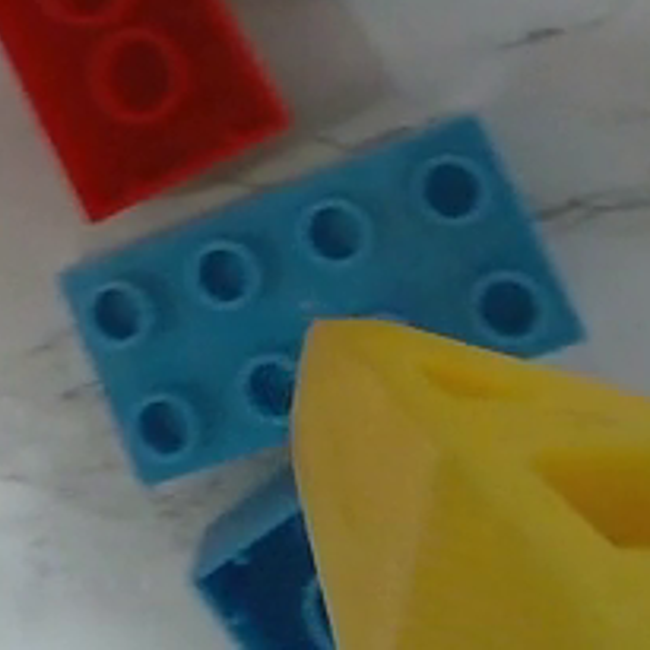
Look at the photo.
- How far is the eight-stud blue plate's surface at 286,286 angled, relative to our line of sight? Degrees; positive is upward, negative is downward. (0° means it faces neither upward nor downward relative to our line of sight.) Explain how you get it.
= Normal (right, down, forward): [-0.01, 0.21, -0.98]
Result: -10
